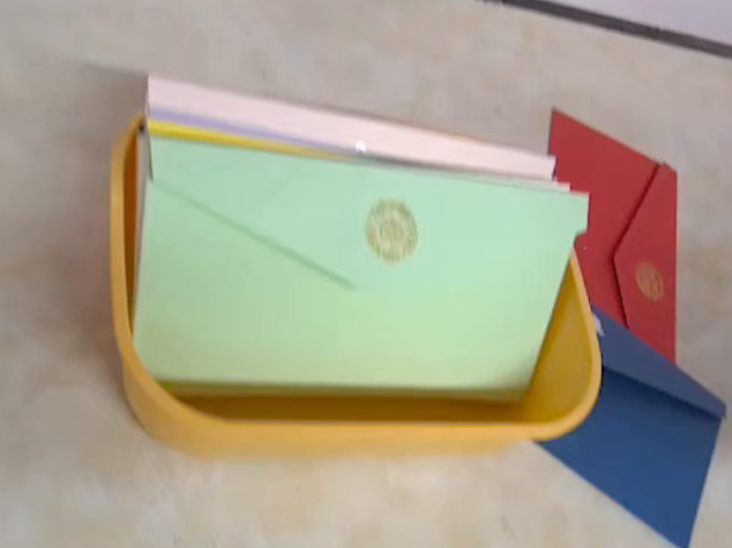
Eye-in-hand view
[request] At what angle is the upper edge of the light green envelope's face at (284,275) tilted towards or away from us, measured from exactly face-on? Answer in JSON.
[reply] {"direction": "towards", "degrees": 19}
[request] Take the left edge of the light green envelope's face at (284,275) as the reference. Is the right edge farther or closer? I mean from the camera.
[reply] Farther.
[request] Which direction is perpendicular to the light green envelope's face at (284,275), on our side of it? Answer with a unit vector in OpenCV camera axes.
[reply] (0.30, 0.32, -0.90)
